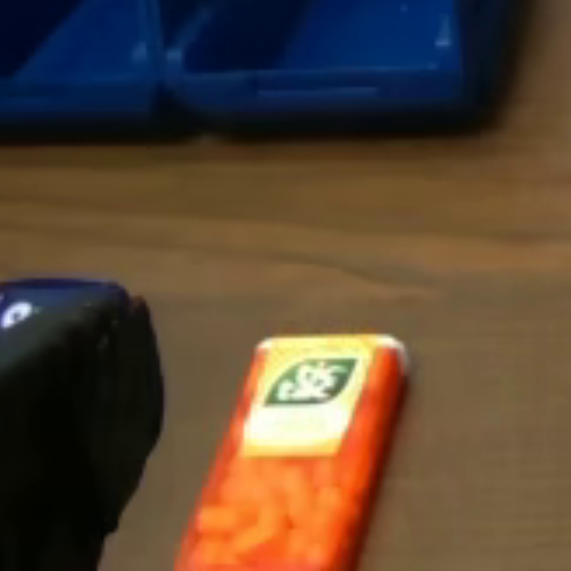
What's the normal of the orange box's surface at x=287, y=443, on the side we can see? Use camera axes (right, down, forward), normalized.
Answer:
x=-0.30, y=-0.67, z=-0.68
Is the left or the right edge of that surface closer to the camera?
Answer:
the right edge
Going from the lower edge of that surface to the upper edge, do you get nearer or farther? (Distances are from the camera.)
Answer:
farther
